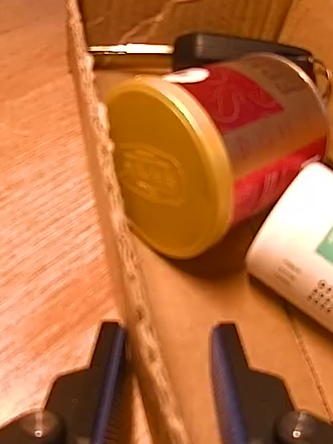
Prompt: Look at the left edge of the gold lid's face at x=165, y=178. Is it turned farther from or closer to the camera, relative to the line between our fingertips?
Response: Farther

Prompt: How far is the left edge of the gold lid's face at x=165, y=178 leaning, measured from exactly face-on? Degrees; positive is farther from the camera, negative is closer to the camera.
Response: 44

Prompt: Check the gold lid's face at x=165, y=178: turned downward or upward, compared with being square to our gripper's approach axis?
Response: Down

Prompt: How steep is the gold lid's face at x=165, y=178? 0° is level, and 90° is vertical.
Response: 86 degrees

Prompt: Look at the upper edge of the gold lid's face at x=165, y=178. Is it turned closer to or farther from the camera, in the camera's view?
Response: Closer

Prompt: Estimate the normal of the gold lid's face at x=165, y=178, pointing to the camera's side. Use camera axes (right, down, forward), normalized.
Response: [-0.65, 0.41, -0.63]

